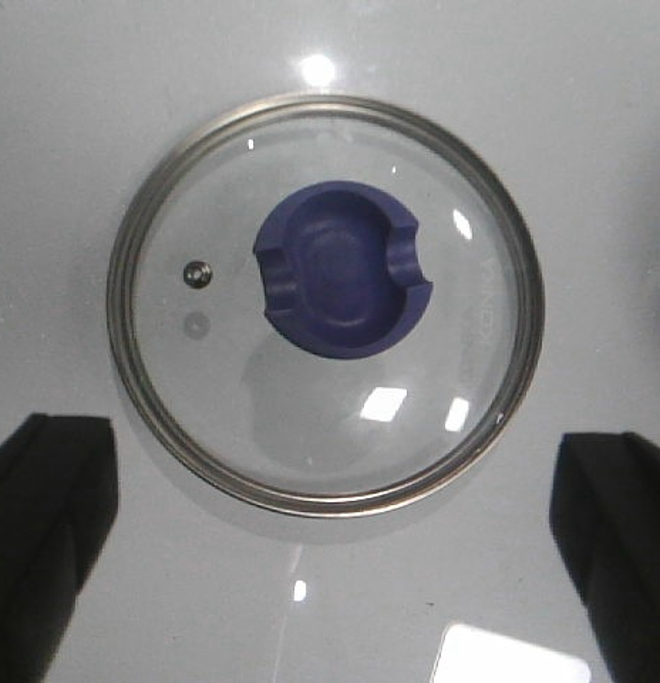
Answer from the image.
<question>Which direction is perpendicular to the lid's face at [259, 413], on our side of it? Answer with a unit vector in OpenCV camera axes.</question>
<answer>[0.08, -0.14, -0.99]</answer>
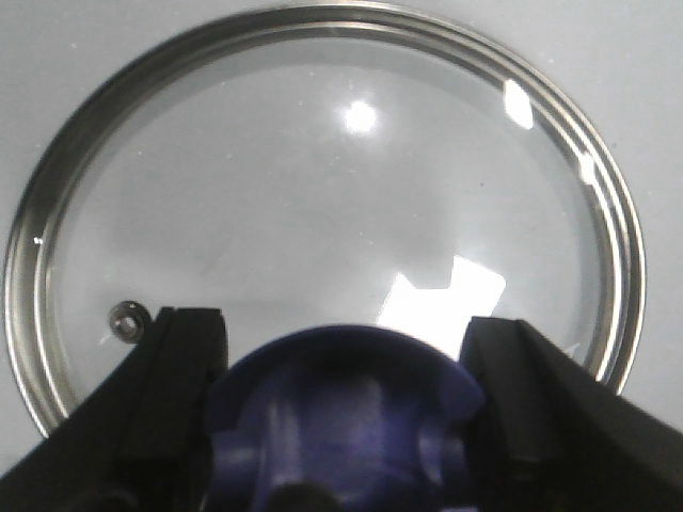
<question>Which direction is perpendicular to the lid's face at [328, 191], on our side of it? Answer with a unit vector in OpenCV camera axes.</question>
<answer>[0.05, 0.35, -0.94]</answer>
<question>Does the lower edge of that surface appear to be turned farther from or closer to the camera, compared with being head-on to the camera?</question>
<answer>farther</answer>
